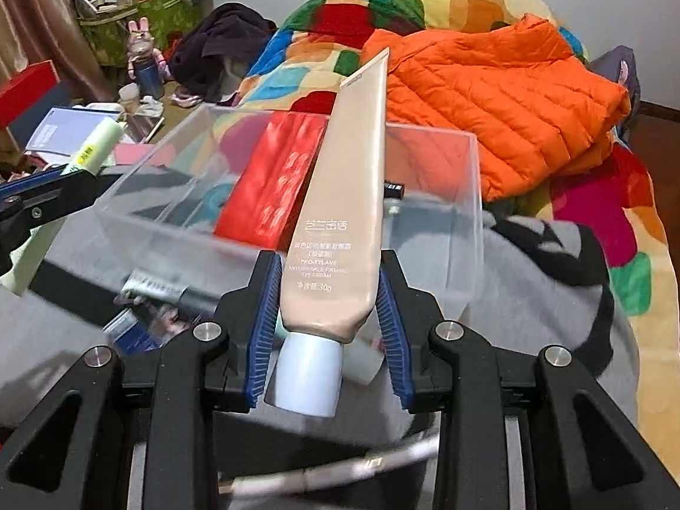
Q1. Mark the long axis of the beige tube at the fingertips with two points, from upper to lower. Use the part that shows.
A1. (373, 47) and (301, 413)

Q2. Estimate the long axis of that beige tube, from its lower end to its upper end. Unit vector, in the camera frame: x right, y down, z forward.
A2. [0.18, -0.93, 0.33]

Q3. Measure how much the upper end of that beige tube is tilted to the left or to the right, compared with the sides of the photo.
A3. right by 11 deg

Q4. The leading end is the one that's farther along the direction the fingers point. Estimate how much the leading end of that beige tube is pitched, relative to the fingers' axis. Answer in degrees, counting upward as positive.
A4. 43

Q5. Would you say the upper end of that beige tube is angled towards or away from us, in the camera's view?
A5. away

